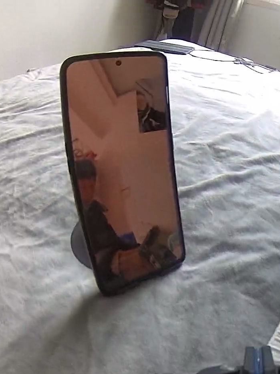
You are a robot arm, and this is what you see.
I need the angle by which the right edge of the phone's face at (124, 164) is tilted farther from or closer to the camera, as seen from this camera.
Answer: farther by 22 degrees
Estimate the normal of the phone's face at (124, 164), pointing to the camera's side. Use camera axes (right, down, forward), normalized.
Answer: (0.43, 0.07, -0.90)
